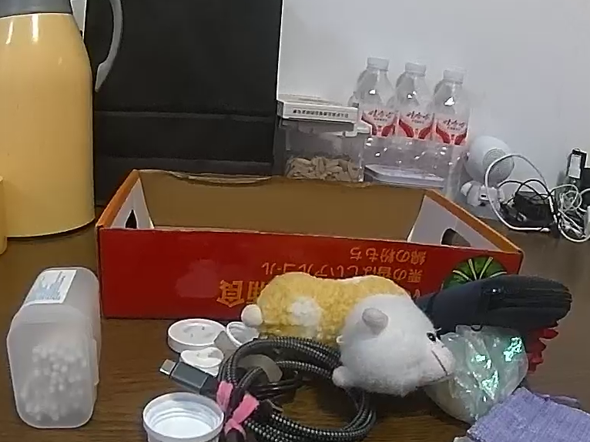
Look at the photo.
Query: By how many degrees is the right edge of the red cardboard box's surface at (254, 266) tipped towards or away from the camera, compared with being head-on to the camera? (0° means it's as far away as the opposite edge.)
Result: 5 degrees away
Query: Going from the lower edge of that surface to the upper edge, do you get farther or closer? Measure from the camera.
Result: closer
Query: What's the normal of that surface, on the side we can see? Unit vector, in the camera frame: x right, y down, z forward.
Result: (0.15, 0.31, -0.94)
